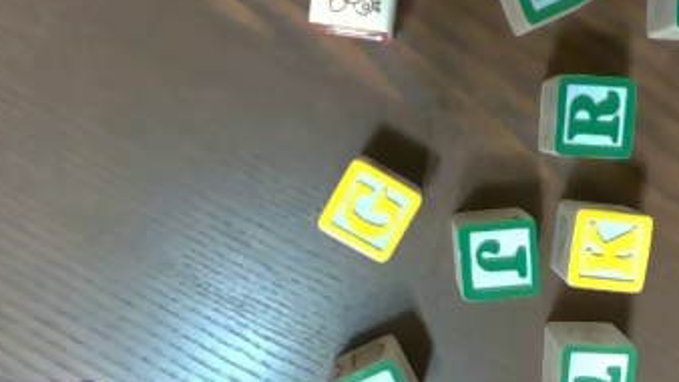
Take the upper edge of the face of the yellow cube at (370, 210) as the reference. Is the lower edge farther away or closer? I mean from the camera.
Farther away

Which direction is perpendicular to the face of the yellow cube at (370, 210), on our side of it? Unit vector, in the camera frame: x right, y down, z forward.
x=-0.08, y=0.13, z=-0.99

